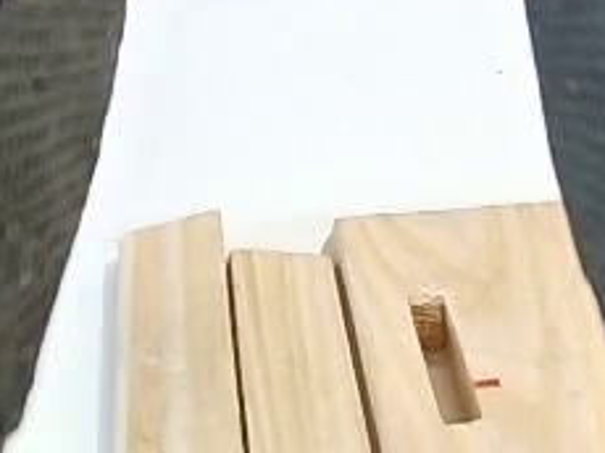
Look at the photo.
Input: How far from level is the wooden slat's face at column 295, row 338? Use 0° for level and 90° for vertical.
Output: 1 degree
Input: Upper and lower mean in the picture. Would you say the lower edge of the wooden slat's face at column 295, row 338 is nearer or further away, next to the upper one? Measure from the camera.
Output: nearer
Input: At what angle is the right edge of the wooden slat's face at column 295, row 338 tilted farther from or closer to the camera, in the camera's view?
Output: farther by 7 degrees
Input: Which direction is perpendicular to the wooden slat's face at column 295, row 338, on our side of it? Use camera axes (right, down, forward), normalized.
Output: x=0.11, y=-0.57, z=-0.82
